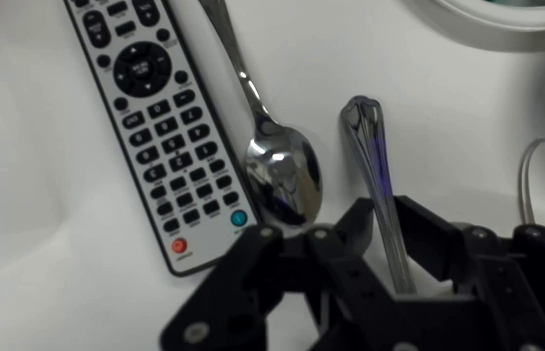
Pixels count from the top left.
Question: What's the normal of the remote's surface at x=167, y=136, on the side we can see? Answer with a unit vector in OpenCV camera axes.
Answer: [-0.13, -0.12, -0.98]

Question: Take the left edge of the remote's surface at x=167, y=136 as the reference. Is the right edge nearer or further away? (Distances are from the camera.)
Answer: Nearer.

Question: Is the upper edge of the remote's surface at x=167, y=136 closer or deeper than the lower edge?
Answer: Deeper.

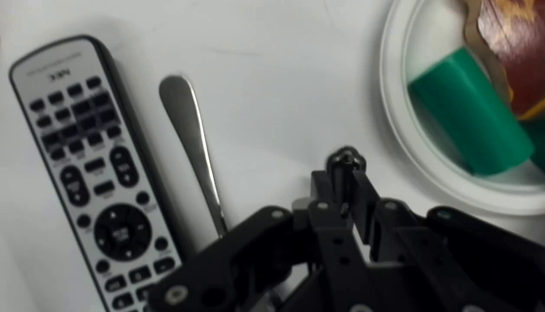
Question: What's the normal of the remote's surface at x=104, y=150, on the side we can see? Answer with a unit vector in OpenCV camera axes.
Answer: [-0.02, 0.06, -1.00]

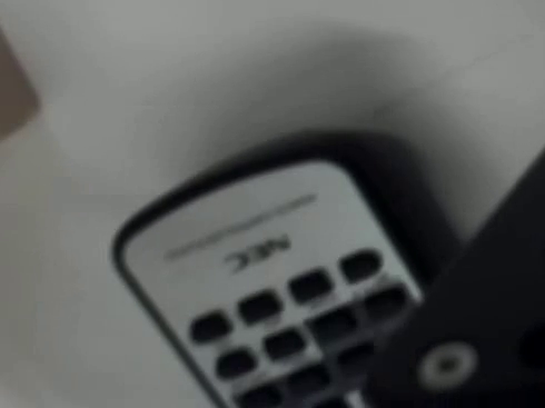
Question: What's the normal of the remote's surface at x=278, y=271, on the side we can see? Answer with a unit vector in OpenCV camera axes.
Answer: [-0.40, 0.40, -0.83]

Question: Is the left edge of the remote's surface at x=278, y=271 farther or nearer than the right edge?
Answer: Farther.

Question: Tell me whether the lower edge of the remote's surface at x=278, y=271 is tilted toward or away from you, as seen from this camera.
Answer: Away from me.

